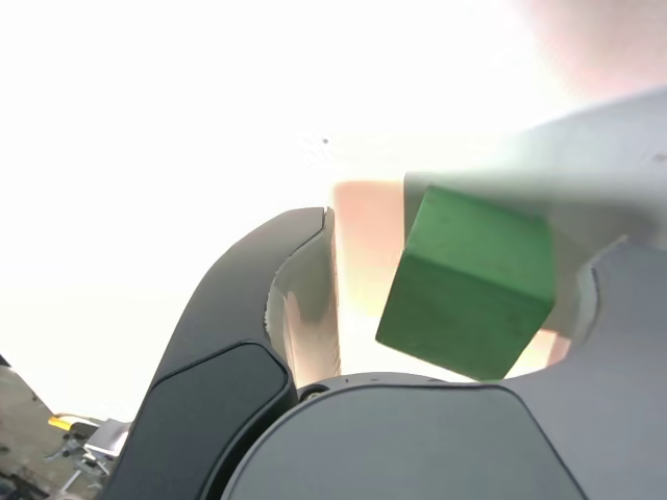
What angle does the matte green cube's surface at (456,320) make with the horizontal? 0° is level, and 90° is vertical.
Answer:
5 deg
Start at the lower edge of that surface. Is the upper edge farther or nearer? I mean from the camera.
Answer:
Nearer
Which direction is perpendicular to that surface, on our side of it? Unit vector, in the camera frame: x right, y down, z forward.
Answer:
[-0.33, 0.50, -0.80]
